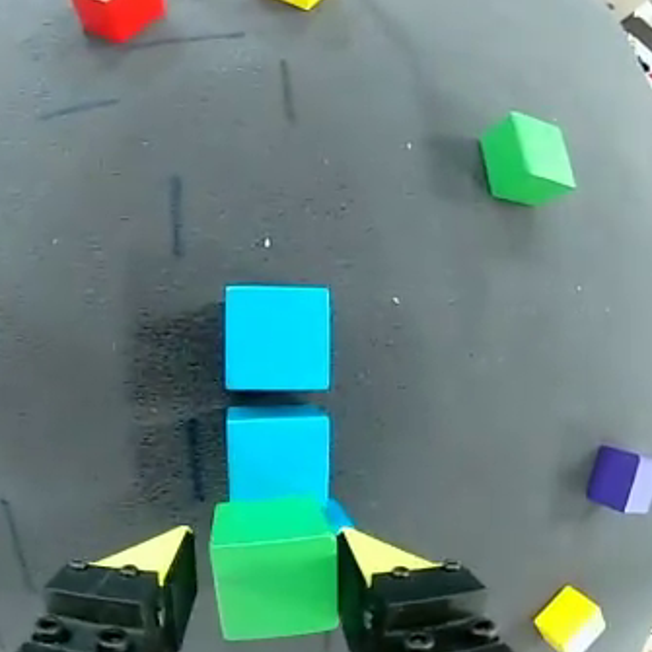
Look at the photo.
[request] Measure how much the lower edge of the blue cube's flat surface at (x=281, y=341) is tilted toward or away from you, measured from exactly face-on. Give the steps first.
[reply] Normal (right, down, forward): [0.24, -0.08, -0.97]
Result: Toward me by 2°
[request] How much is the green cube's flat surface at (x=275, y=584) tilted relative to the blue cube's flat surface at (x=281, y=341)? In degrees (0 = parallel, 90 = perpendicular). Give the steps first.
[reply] Normal (right, down, forward): [0.28, -0.11, -0.95]
Other normal: [0.24, -0.08, -0.97]
Result: 3°
